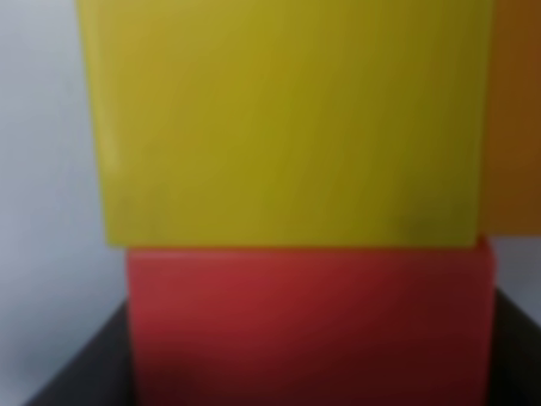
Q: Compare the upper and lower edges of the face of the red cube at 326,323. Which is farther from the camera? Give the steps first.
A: Normal (right, down, forward): [-0.06, 0.39, -0.92]
Result: Lower
